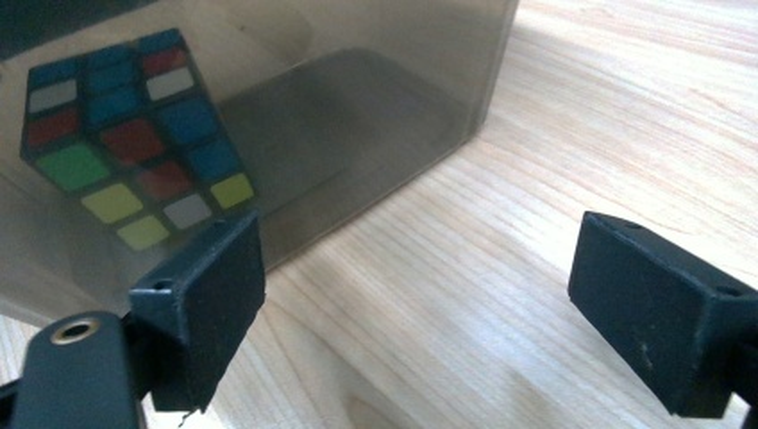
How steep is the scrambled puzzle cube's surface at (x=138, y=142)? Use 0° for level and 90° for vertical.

89 degrees.

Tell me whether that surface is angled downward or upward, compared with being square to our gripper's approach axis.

Down.

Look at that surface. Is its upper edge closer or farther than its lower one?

Closer.

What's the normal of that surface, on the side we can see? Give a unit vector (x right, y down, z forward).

(0.57, 0.62, -0.54)

